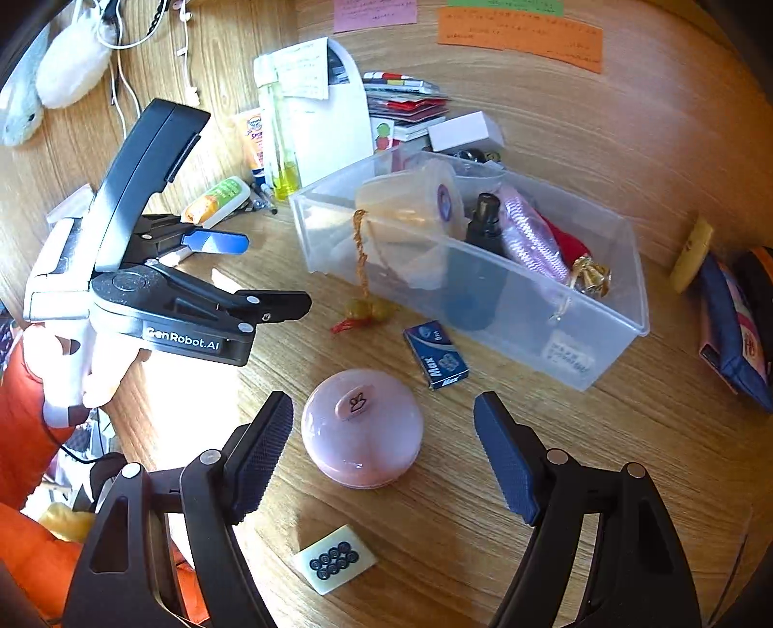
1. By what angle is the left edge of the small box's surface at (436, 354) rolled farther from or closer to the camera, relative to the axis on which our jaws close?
farther by 3°
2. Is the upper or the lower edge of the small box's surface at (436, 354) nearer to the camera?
lower
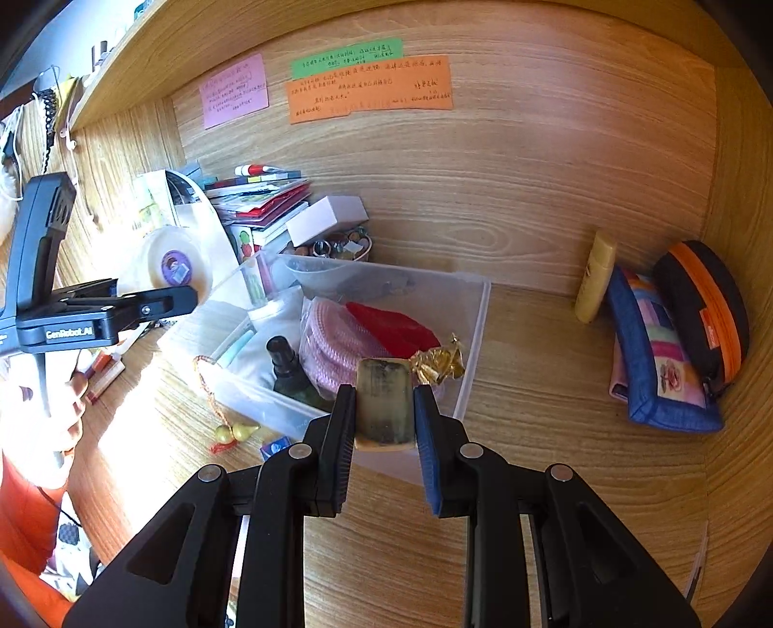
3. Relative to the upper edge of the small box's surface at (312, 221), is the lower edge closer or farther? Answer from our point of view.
farther
